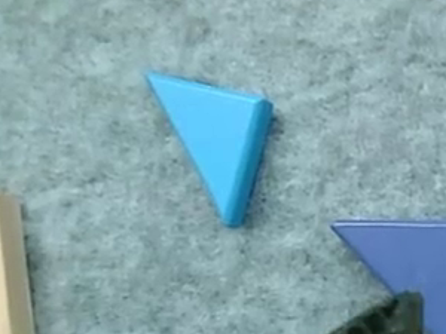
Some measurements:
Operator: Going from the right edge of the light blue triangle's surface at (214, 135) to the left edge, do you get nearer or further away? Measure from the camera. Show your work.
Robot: Normal (right, down, forward): x=-0.46, y=-0.14, z=-0.88
Result: Further away
